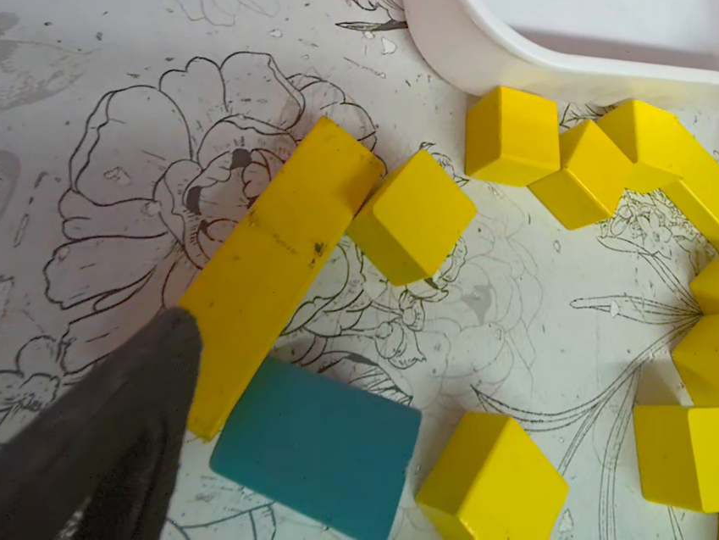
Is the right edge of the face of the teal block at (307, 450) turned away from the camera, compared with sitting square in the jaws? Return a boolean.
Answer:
False
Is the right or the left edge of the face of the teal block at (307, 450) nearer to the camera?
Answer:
Right
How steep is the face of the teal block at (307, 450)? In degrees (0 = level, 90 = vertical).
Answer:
43°
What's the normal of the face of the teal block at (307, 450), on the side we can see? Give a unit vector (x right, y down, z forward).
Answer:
x=-0.36, y=-0.38, z=-0.85
